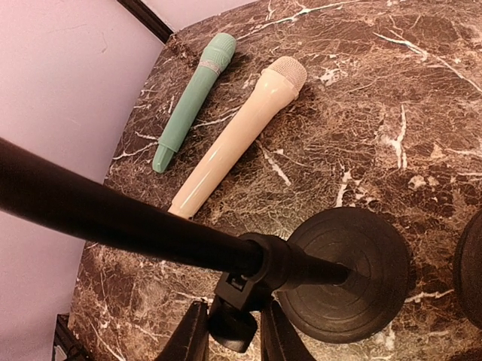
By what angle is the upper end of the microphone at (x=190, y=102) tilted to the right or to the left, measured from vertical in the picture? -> 28 degrees right
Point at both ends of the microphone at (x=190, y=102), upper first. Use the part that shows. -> (x=228, y=34) and (x=156, y=171)
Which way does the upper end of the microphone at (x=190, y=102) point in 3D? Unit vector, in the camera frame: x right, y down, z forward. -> x=0.42, y=-0.91, z=0.05
